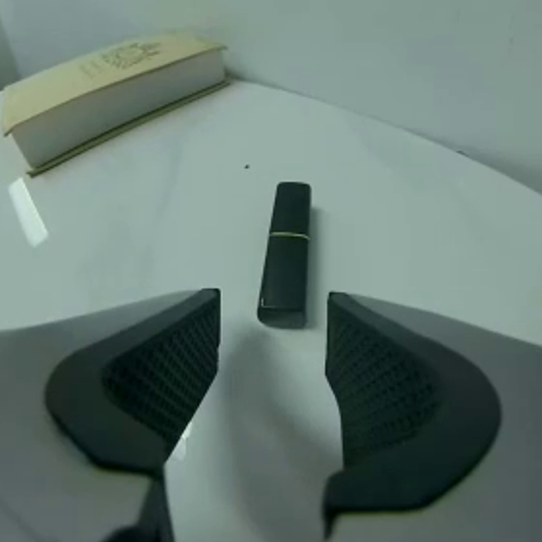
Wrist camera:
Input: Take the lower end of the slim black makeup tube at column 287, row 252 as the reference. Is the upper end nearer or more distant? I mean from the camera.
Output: more distant
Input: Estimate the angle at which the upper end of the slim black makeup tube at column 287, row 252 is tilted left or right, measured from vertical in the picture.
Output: right by 6°
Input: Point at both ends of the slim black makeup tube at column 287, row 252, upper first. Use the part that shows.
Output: column 295, row 182 and column 279, row 326
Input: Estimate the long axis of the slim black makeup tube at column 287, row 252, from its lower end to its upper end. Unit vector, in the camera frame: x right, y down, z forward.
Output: x=0.13, y=-0.88, z=0.46
